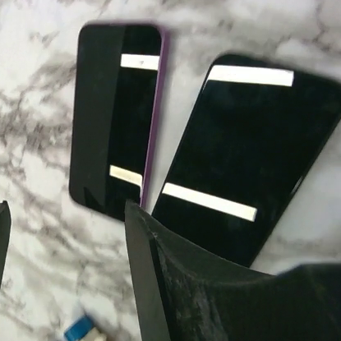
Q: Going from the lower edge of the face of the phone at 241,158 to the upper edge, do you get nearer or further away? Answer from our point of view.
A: Nearer.
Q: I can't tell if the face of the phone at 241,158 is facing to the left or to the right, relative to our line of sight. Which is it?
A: Left.
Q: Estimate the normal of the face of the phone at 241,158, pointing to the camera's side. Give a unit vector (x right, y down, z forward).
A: x=-0.39, y=0.20, z=-0.90
